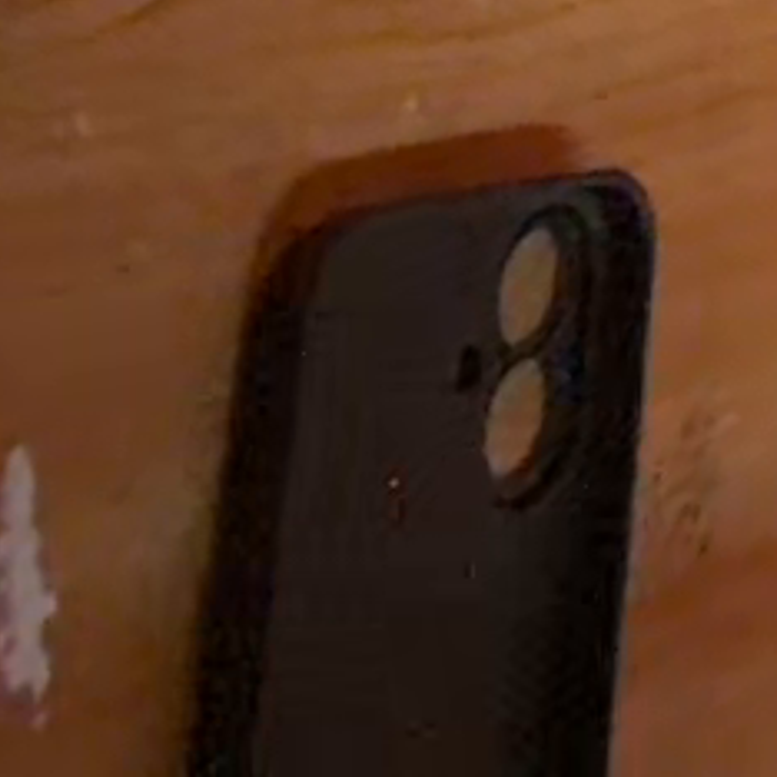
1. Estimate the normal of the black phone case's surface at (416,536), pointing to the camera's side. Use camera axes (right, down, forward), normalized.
[0.83, -0.07, -0.55]
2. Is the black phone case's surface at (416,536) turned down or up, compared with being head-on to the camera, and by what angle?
Up by 7°.
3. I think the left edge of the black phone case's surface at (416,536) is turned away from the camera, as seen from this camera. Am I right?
No.
